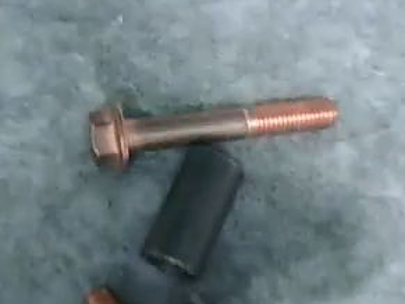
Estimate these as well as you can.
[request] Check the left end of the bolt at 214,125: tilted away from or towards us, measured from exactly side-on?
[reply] towards us
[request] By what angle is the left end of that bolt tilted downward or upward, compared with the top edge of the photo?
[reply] 7 deg downward
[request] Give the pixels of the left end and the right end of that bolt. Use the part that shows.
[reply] 90,140 and 337,110
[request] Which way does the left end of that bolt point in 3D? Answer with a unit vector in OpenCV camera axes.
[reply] [-0.97, 0.13, -0.22]
